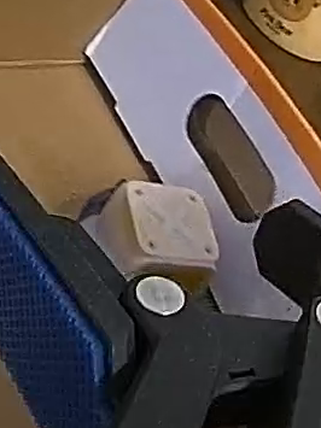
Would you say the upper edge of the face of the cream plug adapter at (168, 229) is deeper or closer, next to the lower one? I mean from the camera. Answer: deeper
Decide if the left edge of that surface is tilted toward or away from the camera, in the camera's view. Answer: toward
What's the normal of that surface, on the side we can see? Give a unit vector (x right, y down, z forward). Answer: [0.47, -0.65, -0.60]
